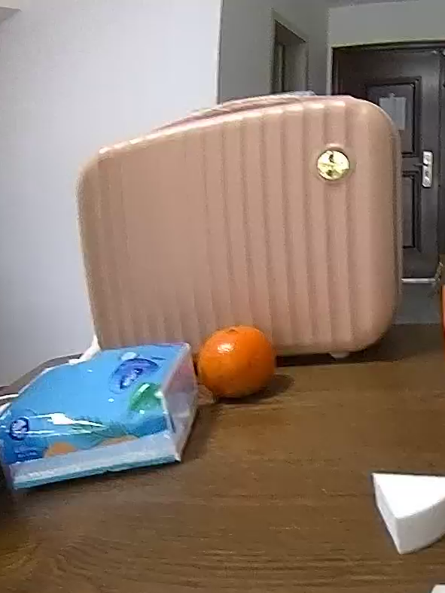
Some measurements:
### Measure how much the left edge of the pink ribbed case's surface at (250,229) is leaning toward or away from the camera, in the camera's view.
18° away

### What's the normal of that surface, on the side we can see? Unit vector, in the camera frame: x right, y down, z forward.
[-0.34, 0.21, -0.92]

